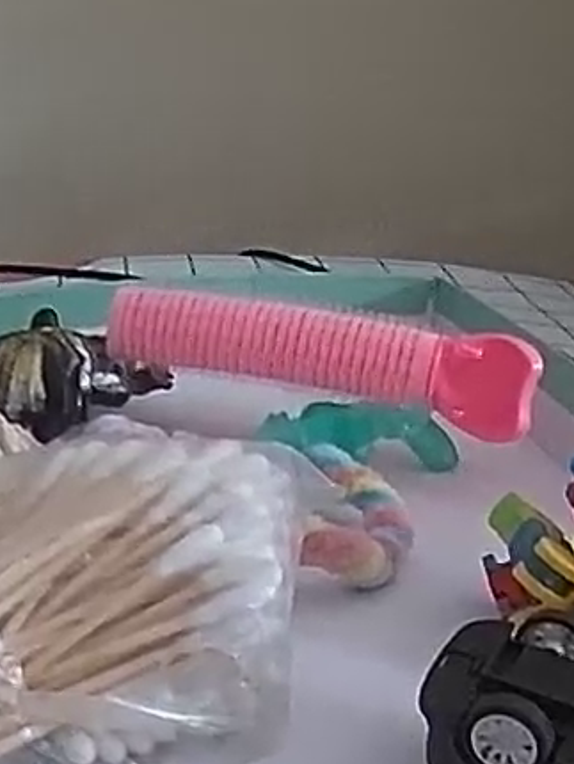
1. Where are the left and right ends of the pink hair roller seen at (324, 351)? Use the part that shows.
(108, 320) and (535, 402)
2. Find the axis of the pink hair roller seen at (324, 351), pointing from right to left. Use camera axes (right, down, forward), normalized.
(-0.95, -0.19, 0.23)
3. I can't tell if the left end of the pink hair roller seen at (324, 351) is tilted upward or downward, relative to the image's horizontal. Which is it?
upward
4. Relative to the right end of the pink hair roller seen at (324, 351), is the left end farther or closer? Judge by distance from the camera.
farther
